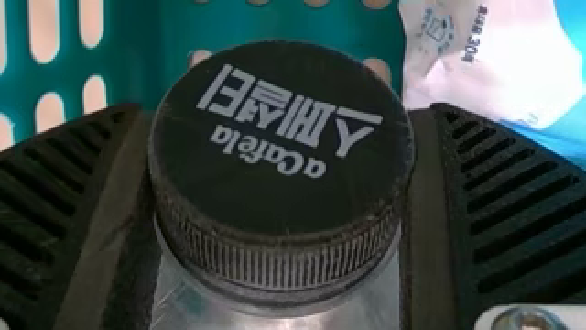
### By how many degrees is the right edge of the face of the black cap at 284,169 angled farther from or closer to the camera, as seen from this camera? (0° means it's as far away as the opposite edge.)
1° closer

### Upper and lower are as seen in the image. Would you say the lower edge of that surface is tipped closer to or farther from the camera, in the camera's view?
closer

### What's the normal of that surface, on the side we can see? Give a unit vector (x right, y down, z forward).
x=0.00, y=-0.54, z=-0.84

